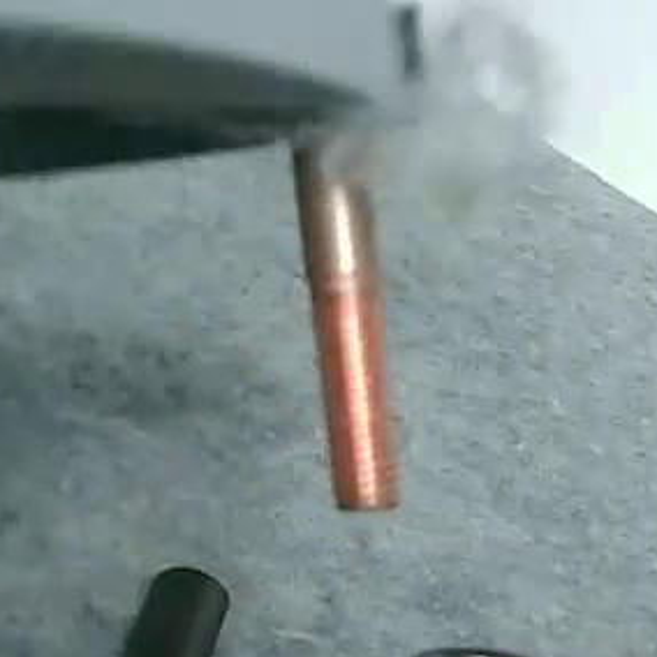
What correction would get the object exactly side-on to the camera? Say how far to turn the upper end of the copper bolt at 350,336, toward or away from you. turn it 8° toward me
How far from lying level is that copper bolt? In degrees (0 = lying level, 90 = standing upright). 45°
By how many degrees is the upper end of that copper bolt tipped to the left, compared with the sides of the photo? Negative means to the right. 5
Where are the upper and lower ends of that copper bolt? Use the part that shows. 335,147 and 364,510
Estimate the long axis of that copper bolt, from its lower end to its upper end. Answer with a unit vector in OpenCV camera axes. (-0.06, -0.99, 0.14)
